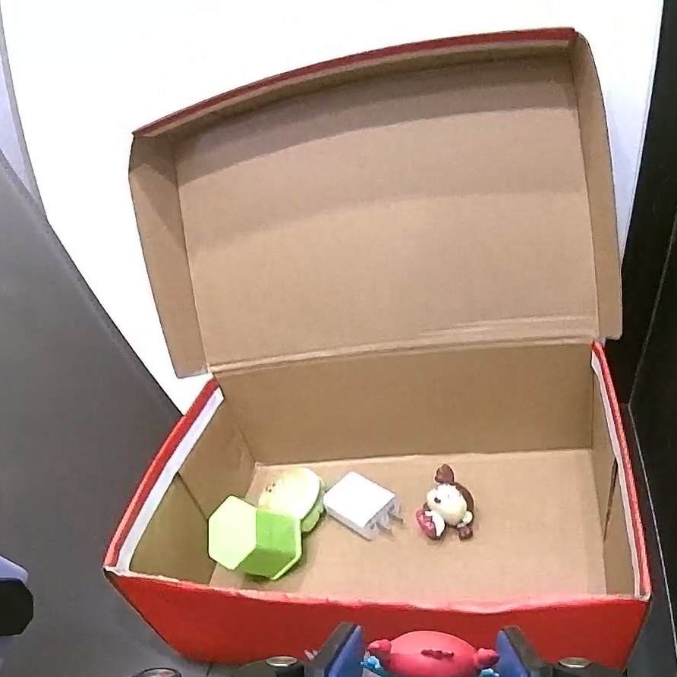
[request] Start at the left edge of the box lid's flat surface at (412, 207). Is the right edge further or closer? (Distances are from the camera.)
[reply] closer
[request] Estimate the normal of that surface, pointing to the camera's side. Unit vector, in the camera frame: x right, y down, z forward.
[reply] x=-0.30, y=0.24, z=-0.92
